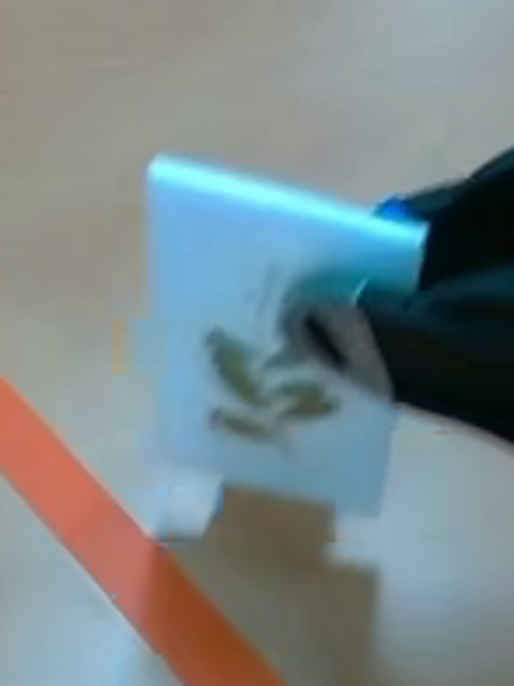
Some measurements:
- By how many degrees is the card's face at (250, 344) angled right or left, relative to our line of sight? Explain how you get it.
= Normal (right, down, forward): [-0.22, 0.57, -0.79]
Result: 16 degrees left.
